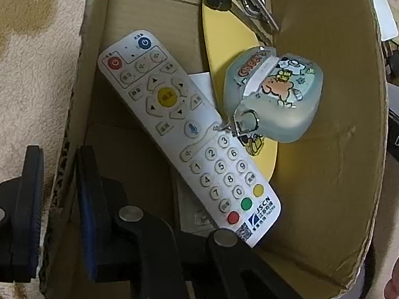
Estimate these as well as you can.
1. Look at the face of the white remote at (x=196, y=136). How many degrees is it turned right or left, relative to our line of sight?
right by 22 degrees
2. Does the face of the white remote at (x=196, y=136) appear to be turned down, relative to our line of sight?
no
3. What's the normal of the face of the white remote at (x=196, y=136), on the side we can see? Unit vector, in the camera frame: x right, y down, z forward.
x=0.38, y=-0.14, z=-0.92
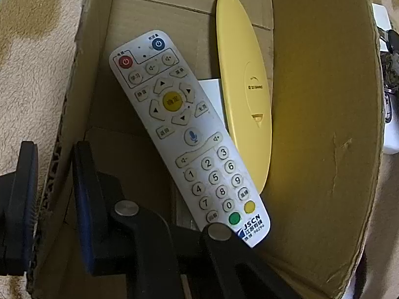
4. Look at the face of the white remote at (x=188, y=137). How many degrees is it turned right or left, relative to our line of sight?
right by 19 degrees
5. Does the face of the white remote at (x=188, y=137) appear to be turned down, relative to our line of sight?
no
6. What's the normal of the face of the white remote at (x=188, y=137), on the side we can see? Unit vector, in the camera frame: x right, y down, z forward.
x=0.36, y=-0.13, z=-0.93
